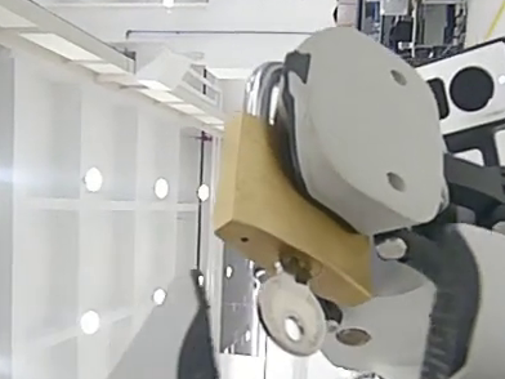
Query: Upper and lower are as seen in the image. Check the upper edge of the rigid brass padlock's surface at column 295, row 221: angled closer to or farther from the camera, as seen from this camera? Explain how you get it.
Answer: Normal (right, down, forward): [0.59, -0.51, -0.63]
Result: farther
